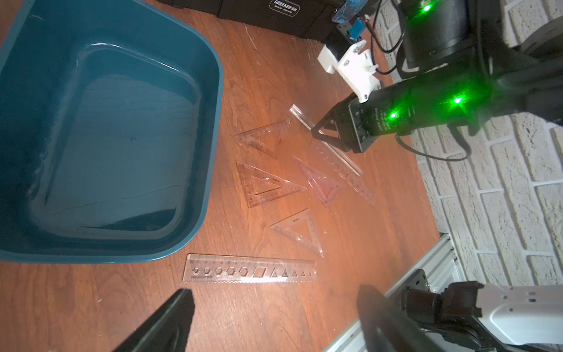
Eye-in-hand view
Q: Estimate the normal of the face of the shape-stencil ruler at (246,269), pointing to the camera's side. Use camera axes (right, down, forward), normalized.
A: (0.51, -0.19, -0.84)
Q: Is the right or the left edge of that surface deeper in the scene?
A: right
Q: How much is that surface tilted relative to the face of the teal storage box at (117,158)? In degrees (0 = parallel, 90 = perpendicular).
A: 1°
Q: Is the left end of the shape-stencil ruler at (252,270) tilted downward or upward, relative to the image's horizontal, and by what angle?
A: up by 1°
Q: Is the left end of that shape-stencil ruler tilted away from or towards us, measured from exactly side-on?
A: towards
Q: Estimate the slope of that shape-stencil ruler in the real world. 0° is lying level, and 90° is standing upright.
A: 1°
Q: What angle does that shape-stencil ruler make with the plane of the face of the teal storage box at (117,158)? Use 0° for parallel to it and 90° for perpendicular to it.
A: 0°
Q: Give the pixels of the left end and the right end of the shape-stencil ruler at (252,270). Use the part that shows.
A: (184,268) and (316,272)
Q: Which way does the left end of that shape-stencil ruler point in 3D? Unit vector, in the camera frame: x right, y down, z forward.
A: (-0.85, -0.23, -0.47)
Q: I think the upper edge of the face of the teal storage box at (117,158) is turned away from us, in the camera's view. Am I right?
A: yes
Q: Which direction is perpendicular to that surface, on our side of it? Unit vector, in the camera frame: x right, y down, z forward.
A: (0.51, -0.21, -0.84)
